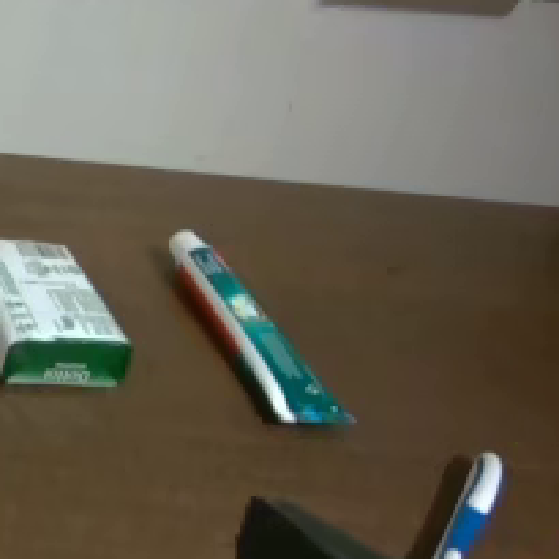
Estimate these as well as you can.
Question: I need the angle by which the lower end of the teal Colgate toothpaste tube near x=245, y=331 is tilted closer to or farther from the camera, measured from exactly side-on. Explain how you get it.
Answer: Ends: lower x=320, y=437; upper x=176, y=233
Axis, upper to lower (right, down, forward): (0.43, 0.60, -0.67)
Result: 41 degrees closer

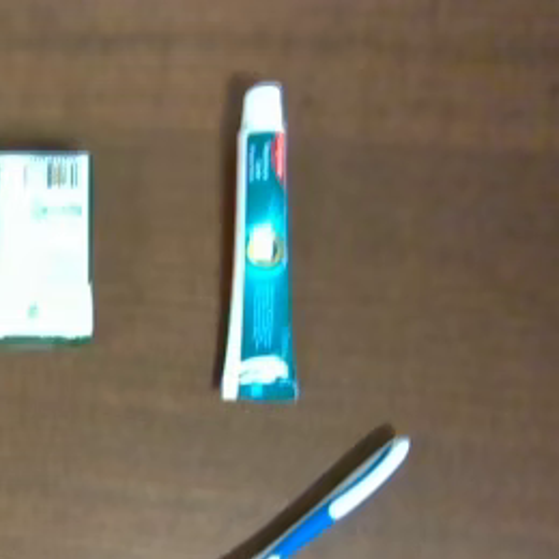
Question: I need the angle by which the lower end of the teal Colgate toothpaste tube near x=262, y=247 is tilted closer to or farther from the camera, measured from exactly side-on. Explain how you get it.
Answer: Ends: lower x=263, y=400; upper x=261, y=84
Axis, upper to lower (right, down, forward): (0.03, 0.99, -0.15)
Result: 12 degrees closer

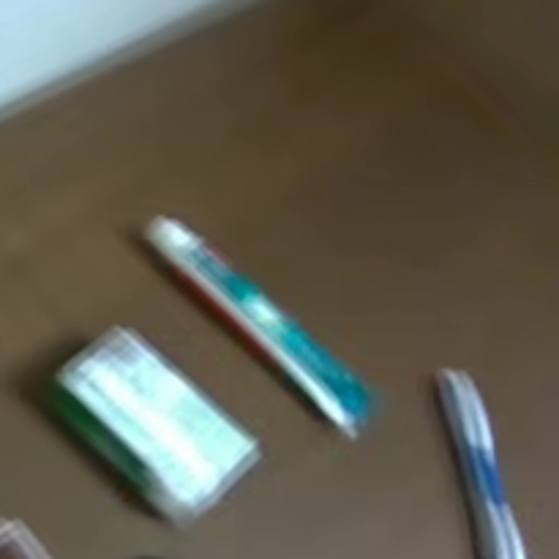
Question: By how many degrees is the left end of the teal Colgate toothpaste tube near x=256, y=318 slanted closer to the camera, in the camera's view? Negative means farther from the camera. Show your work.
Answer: Ends: left x=151, y=224; right x=372, y=422
Axis, right to left (right, down, forward): (-0.71, -0.71, 0.00)
Result: 1

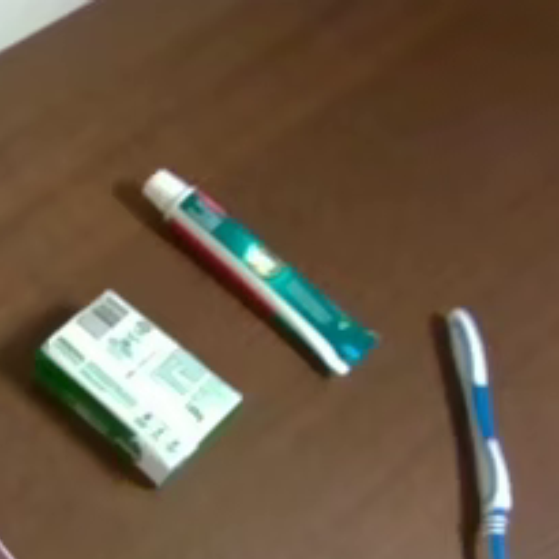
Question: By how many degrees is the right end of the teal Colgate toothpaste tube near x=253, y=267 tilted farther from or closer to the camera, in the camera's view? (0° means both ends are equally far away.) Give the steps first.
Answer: Ends: right x=360, y=359; left x=149, y=179
Axis, left to right (right, down, forward): (0.74, 0.67, -0.07)
Result: 6 degrees closer

